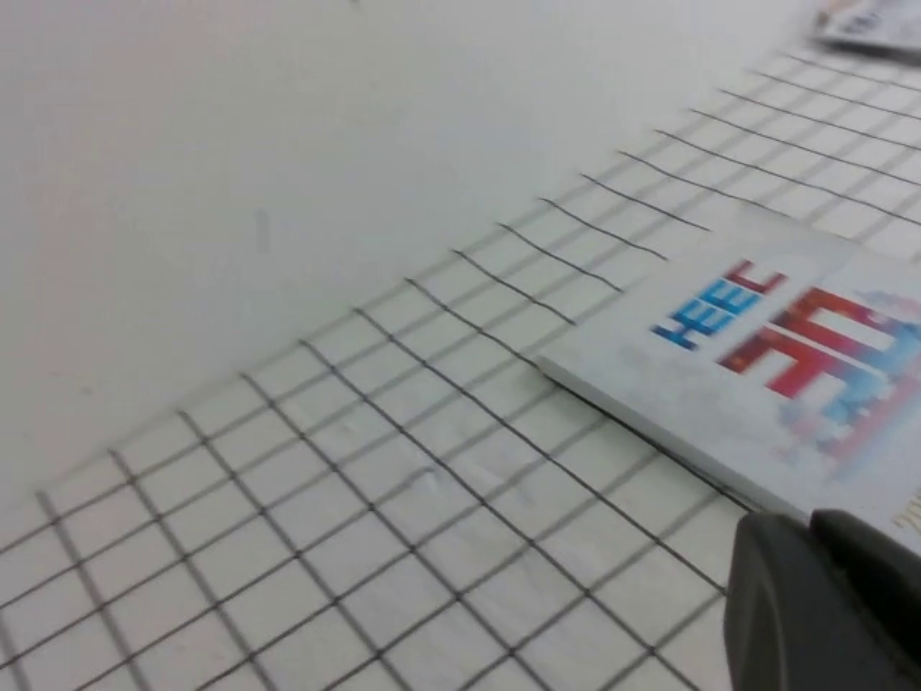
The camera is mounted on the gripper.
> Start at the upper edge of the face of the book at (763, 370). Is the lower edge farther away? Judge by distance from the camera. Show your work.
Normal (right, down, forward): (-0.13, -0.79, -0.60)
Result: No
